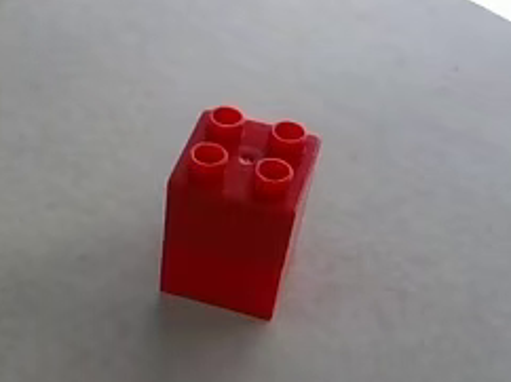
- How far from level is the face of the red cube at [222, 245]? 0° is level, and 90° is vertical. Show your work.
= Normal (right, down, forward): (-0.24, 0.54, -0.81)
Up: (0.12, -0.76, -0.64)
Result: 86 degrees
